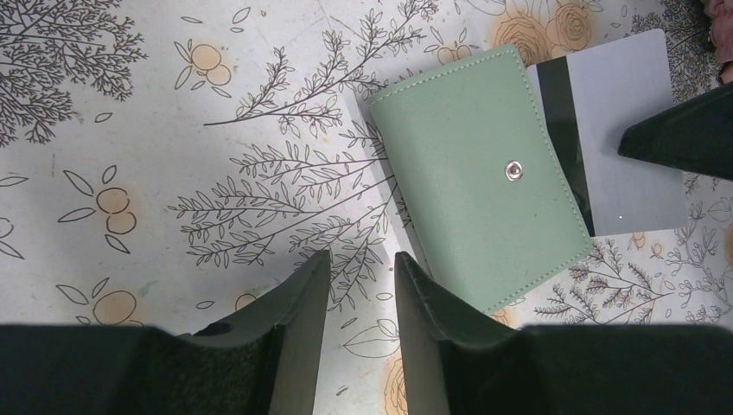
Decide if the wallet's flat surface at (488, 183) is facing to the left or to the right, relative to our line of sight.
right

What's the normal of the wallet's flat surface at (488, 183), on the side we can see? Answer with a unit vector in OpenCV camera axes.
[0.37, -0.03, -0.93]

